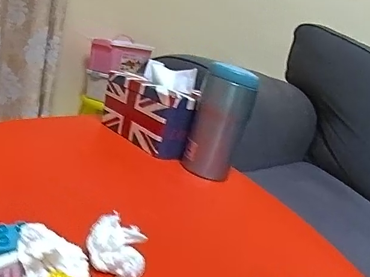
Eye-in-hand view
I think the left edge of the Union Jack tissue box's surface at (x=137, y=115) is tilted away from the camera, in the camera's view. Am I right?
yes
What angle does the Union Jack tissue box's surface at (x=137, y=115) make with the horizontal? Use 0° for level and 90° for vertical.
89 degrees
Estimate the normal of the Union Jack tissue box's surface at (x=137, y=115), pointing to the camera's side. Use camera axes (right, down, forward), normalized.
[-0.75, -0.01, -0.66]
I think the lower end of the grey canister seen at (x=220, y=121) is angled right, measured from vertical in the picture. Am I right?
no
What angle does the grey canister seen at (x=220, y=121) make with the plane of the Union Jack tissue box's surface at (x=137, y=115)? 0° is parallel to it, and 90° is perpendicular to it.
3 degrees
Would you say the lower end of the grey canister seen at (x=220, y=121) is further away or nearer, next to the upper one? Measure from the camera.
further away
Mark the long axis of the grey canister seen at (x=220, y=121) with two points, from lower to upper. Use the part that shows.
(x=200, y=176) and (x=239, y=67)
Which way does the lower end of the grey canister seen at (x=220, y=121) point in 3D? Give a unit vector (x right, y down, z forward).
[-0.30, 0.92, 0.25]
